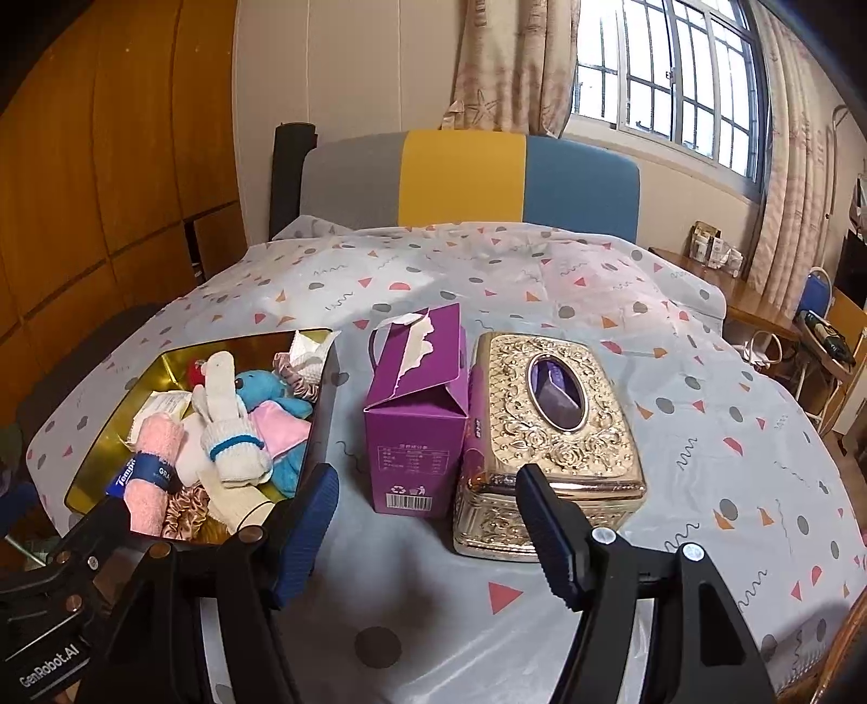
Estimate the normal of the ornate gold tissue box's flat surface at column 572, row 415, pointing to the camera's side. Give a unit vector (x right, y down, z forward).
(0.05, -0.83, -0.56)
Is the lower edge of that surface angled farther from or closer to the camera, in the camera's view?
closer
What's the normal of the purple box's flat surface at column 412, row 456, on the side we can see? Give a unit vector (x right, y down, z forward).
(-0.03, 0.53, -0.85)
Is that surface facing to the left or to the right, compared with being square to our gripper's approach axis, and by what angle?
left by 3°
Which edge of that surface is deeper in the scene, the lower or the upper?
lower
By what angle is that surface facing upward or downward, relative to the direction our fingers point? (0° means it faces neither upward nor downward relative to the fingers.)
down by 22°
